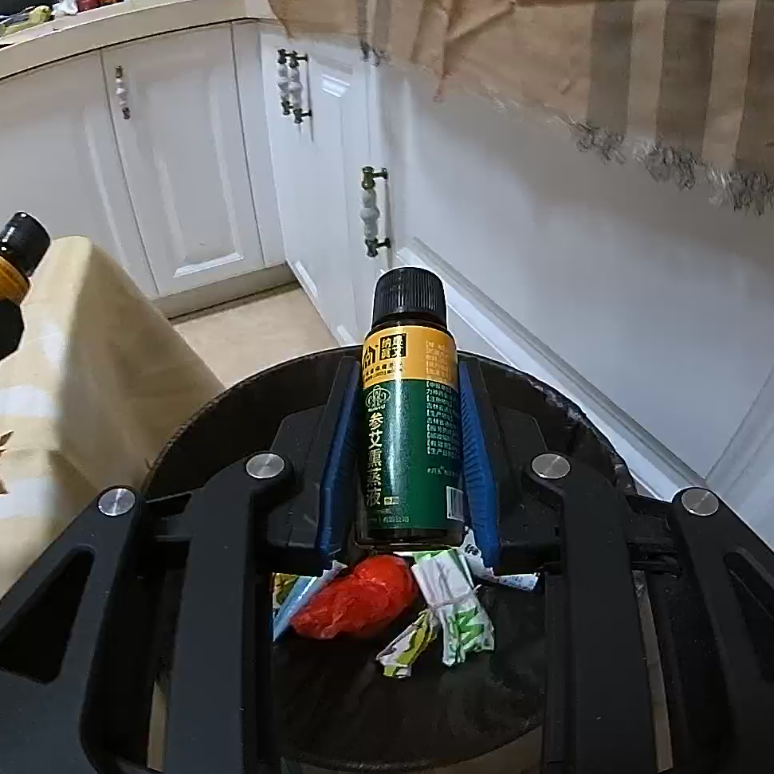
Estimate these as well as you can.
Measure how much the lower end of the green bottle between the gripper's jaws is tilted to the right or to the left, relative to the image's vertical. to the left by 1 degree
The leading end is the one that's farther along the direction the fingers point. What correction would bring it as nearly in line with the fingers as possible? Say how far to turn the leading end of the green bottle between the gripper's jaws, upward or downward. turn it downward by 34 degrees
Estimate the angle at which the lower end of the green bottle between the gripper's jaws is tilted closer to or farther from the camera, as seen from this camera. closer to the camera by 25 degrees
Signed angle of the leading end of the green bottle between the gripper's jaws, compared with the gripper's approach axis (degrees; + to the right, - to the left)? 1
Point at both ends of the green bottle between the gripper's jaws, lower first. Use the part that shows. (410, 549) and (414, 267)
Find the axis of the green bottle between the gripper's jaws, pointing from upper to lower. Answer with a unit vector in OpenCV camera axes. [-0.04, 0.90, -0.43]
